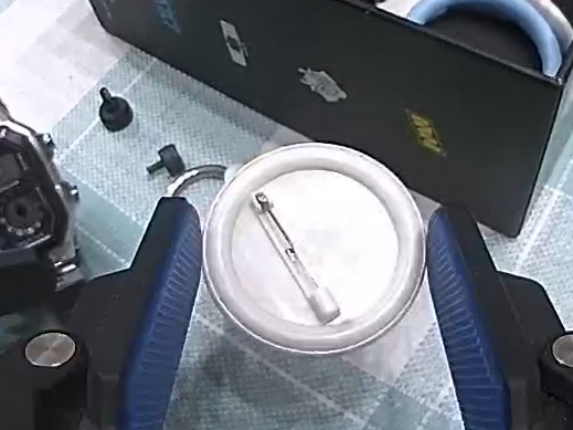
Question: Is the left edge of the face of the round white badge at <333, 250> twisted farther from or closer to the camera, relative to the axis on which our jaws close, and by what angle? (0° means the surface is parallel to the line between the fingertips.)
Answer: 0°

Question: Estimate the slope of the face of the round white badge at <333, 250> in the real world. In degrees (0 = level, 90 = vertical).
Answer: 11°

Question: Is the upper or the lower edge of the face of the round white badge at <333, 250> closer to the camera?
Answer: Lower

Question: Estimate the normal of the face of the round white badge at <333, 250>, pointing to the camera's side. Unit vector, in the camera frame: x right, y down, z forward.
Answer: (-0.04, -0.31, -0.95)

